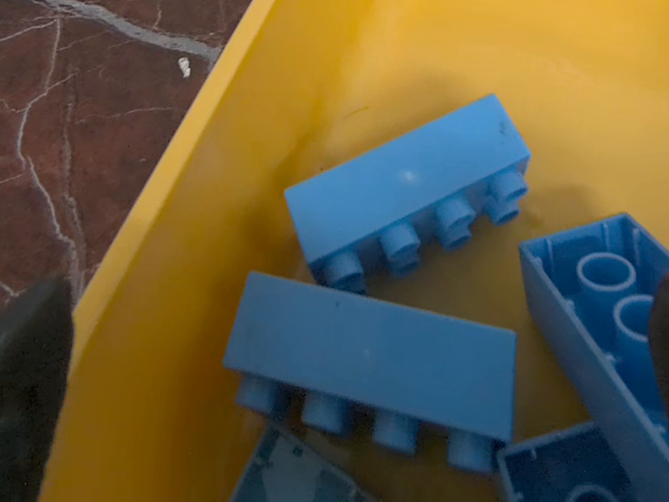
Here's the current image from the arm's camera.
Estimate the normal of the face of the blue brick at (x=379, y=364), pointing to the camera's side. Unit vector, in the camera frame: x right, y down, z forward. [-0.10, -0.31, -0.94]
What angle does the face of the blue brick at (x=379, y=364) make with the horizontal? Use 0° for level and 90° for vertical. 2°
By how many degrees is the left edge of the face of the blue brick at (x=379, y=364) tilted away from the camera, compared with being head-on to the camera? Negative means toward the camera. 2
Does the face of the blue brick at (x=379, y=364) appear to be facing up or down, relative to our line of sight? Up
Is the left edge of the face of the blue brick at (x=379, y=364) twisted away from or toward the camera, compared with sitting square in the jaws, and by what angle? 4° away
